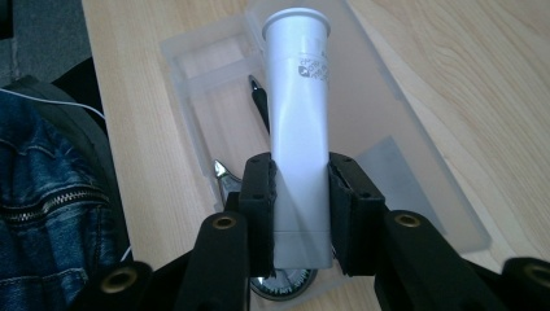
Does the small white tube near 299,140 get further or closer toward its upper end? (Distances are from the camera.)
further

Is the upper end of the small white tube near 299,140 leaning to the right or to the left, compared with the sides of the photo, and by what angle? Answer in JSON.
{"direction": "left", "degrees": 2}

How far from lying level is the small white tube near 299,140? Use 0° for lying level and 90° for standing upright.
9°

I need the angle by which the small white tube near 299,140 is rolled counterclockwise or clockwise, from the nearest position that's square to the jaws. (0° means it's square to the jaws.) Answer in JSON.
{"direction": "CCW", "degrees": 2}

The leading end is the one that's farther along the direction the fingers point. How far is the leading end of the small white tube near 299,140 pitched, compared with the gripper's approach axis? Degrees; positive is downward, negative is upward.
-65

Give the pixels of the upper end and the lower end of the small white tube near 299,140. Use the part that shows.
294,8 and 304,267

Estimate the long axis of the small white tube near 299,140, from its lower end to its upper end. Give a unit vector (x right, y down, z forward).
(-0.03, -0.99, 0.12)

